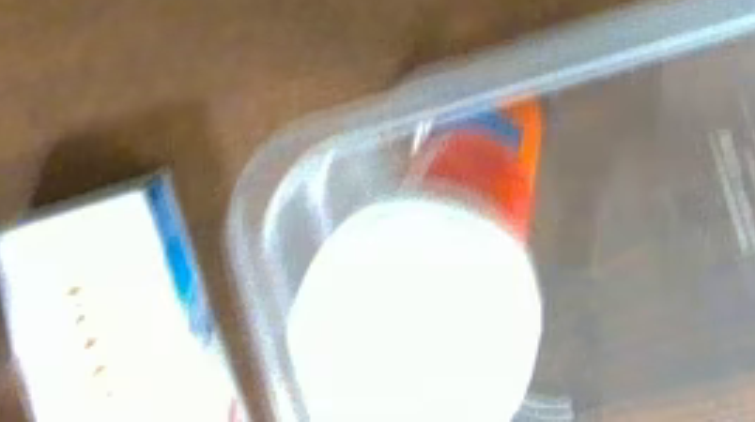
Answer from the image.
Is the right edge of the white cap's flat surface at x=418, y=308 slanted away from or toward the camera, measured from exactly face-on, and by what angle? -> 9° toward the camera.
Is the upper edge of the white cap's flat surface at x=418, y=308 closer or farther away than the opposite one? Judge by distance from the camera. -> Closer.
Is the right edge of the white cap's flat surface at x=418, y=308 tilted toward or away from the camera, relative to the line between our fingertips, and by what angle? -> 8° toward the camera.
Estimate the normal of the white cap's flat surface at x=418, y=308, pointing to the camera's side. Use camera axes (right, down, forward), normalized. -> [-0.19, 0.31, -0.93]
